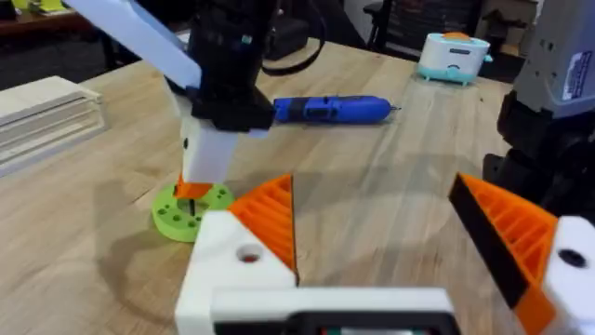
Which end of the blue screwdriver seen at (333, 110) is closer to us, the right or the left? the left end
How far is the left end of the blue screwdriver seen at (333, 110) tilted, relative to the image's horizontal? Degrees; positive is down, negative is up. 0
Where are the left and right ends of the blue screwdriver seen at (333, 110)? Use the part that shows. (273, 110) and (396, 110)
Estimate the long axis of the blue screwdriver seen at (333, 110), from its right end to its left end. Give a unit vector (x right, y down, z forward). [-1.00, 0.02, -0.10]
